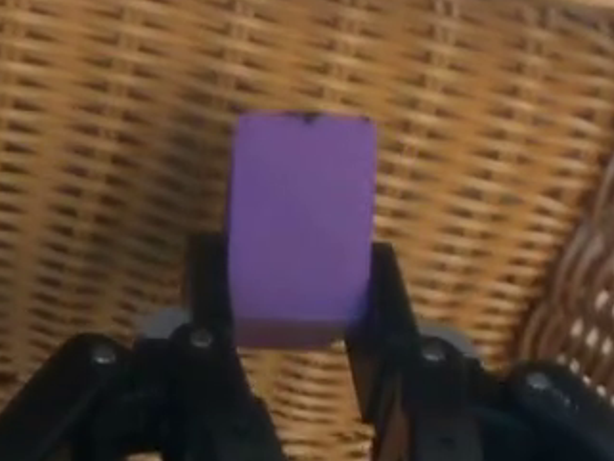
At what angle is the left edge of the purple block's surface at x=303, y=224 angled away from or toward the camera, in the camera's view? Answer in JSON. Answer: {"direction": "toward", "degrees": 8}
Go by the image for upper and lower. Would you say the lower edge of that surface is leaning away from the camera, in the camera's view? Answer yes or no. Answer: No
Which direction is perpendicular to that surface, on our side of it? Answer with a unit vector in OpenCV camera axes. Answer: (0.13, -0.22, -0.97)
